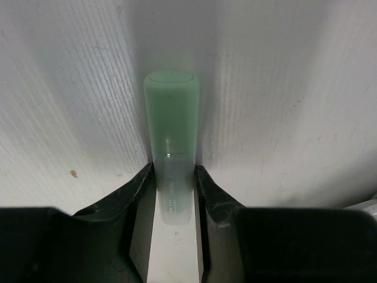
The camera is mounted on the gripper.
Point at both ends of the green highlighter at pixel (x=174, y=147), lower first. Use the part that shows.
(x=177, y=224) and (x=171, y=71)
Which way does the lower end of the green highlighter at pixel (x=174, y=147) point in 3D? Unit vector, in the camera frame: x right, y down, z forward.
(0.00, 0.78, 0.62)
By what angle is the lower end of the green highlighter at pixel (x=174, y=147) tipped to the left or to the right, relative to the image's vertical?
3° to the right.
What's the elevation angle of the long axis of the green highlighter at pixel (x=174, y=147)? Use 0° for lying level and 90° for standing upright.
2°.
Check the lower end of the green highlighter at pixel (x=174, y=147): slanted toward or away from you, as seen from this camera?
Away from me.
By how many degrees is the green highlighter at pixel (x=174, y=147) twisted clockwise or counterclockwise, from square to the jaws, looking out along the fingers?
0°.
